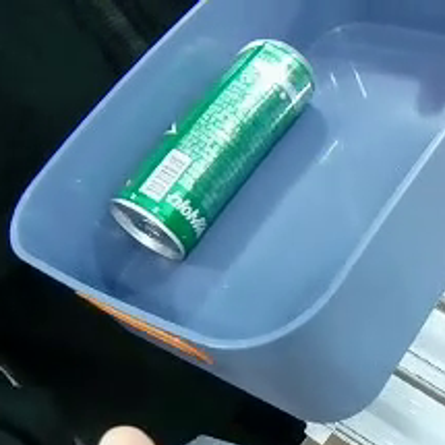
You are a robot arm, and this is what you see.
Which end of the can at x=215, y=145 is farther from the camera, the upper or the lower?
Upper
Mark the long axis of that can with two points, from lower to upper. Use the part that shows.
x=137, y=241 and x=298, y=53
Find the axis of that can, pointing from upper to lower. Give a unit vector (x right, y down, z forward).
[-0.58, 0.76, -0.31]
